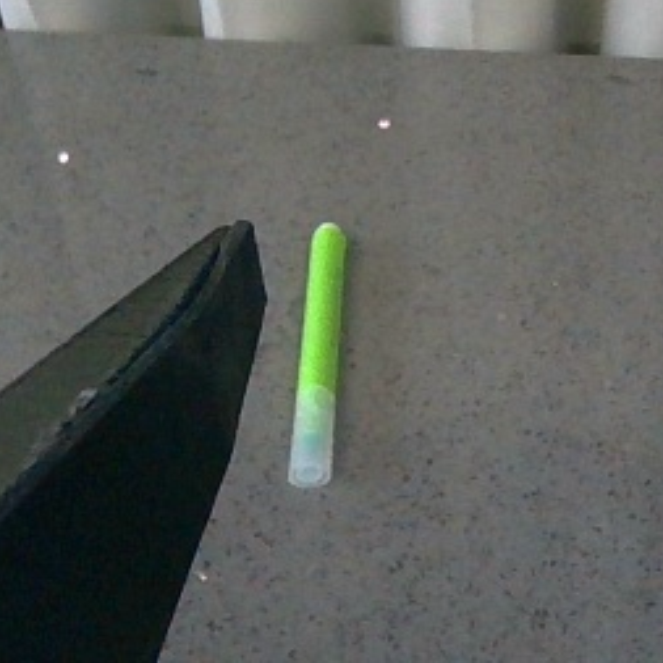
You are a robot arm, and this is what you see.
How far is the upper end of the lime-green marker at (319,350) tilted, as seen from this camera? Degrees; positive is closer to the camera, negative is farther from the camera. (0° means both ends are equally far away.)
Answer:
-41
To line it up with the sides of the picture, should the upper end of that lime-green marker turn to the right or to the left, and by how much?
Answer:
Turn it 4 degrees left.
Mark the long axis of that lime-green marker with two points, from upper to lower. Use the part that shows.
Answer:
(329,223) and (309,485)
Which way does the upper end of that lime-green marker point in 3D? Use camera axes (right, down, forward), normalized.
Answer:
[0.03, -0.74, 0.67]
